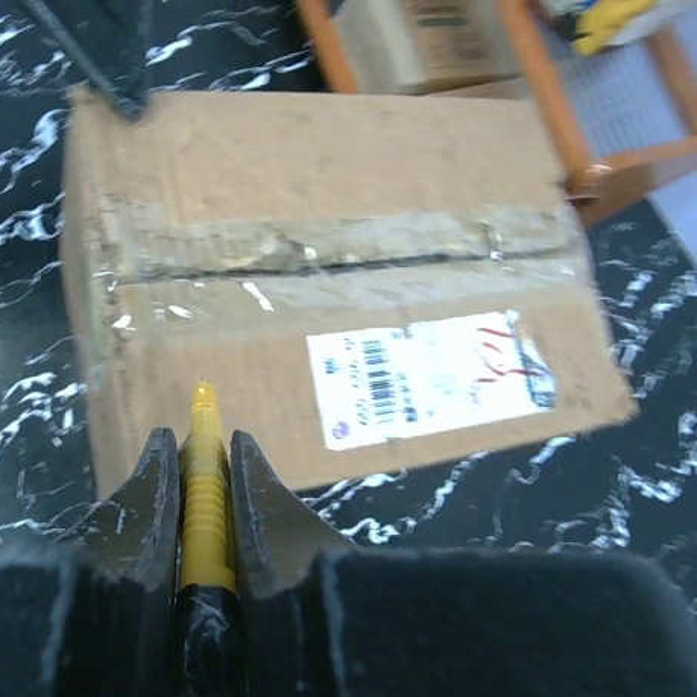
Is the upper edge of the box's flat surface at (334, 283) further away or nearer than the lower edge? further away
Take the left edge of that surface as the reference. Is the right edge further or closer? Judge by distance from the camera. further
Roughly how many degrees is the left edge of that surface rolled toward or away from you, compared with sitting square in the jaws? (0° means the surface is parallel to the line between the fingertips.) toward by 15 degrees
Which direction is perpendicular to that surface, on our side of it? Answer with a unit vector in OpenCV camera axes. [0.45, -0.25, -0.86]
